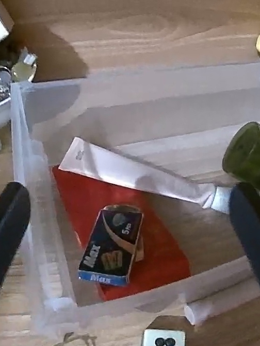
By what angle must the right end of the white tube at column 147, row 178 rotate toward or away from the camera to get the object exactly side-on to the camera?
Turn it 6 deg away from the camera

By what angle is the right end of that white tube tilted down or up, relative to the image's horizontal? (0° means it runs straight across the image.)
18 deg down

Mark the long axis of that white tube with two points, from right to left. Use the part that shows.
column 230, row 203 and column 64, row 150

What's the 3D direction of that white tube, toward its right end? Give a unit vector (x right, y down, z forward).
x=0.94, y=0.32, z=-0.15

